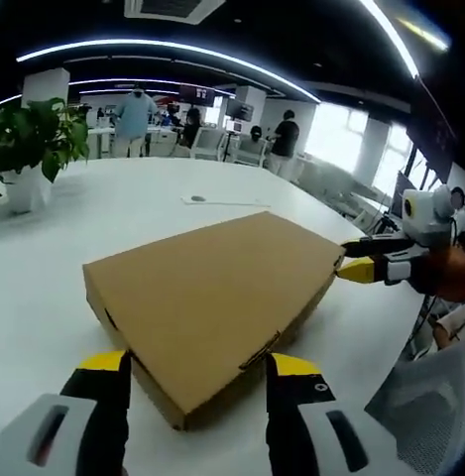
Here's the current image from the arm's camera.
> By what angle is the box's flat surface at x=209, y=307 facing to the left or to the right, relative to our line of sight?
right by 10°
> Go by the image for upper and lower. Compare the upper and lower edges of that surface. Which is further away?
upper
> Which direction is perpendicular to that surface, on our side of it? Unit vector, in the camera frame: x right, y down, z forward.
x=0.18, y=-0.86, z=-0.47
